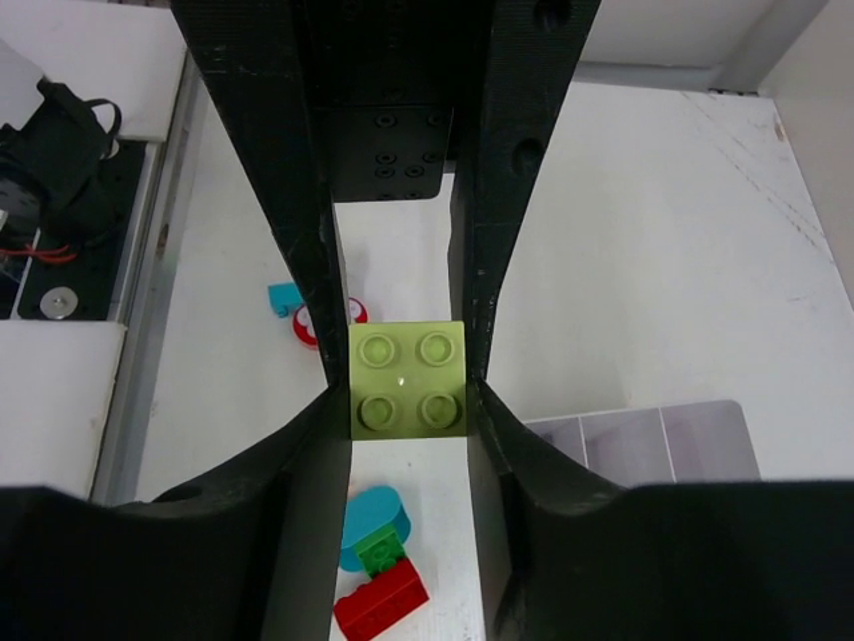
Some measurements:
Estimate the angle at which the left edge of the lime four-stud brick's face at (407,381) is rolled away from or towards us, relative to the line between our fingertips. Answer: 3° towards us
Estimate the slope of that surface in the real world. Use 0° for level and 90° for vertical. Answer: 15°
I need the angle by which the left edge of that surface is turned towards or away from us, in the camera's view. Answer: 0°
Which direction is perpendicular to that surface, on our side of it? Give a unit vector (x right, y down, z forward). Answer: [0.04, -0.15, -0.99]
